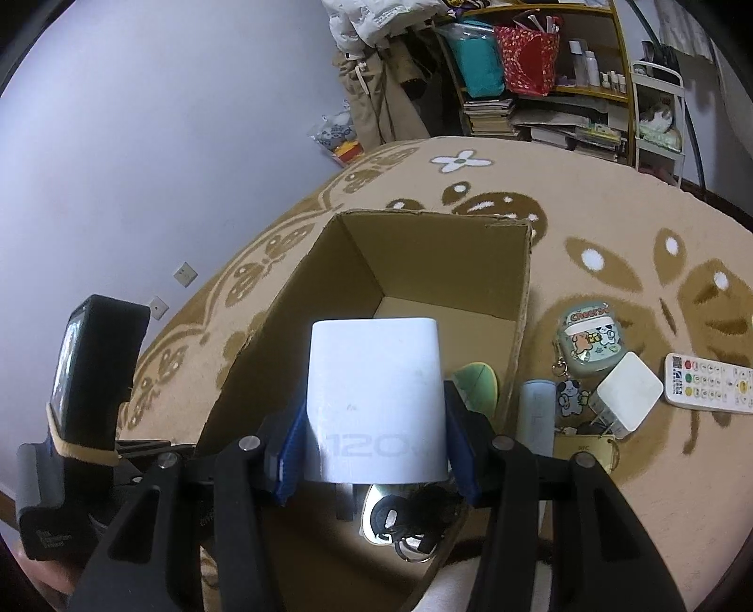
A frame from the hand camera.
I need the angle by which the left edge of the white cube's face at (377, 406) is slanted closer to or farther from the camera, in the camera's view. Farther from the camera by 2°.
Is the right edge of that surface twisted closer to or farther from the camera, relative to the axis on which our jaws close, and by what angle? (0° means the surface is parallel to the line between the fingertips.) Closer to the camera by 3°.
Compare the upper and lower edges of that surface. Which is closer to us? The lower edge.
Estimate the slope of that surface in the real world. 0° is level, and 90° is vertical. 22°.
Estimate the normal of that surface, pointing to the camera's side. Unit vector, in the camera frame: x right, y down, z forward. (-0.04, -0.47, -0.88)
